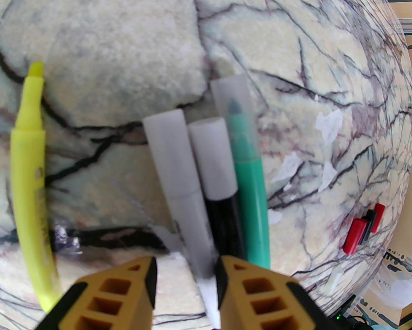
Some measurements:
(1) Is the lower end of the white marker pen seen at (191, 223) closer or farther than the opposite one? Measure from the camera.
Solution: Farther.
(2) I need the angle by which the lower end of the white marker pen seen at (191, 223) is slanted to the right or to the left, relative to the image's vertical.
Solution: Right by 14 degrees.
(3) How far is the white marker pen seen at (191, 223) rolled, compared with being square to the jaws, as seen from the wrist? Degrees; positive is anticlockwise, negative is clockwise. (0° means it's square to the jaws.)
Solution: 14
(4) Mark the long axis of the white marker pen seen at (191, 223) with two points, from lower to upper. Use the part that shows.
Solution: (219, 328) and (164, 112)
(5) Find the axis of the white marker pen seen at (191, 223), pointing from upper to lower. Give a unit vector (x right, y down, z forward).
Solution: [0.19, 0.94, 0.30]
